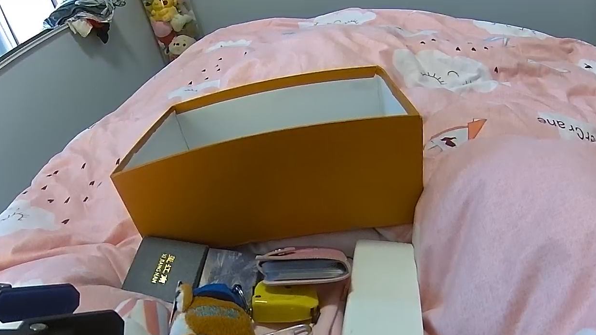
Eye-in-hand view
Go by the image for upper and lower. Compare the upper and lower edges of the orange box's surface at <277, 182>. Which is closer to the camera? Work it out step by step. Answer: Normal (right, down, forward): [-0.04, 0.45, -0.89]
Result: upper
